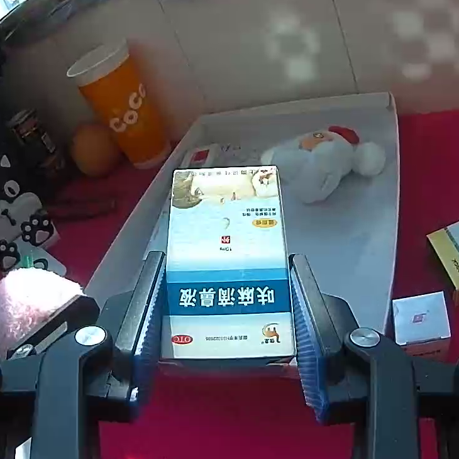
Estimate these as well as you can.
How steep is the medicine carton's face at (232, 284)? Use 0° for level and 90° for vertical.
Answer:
25°.
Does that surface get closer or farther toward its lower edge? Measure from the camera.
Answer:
Closer.
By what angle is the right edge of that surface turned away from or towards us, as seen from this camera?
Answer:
0°.
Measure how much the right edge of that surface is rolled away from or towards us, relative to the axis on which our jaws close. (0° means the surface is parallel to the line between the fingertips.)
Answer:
Towards by 1°.
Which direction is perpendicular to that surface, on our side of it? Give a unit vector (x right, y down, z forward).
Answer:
(-0.01, -0.48, -0.88)
